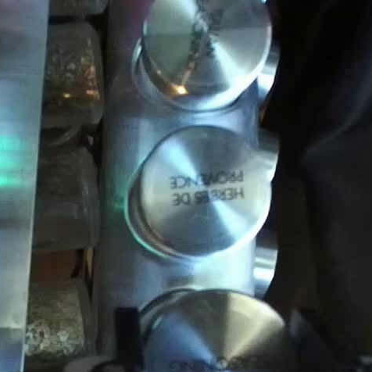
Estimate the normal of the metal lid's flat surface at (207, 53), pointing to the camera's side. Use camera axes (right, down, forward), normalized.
[0.05, -0.14, -0.99]
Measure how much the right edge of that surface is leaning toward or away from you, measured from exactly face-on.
5° away
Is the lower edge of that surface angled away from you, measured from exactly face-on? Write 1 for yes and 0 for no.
0
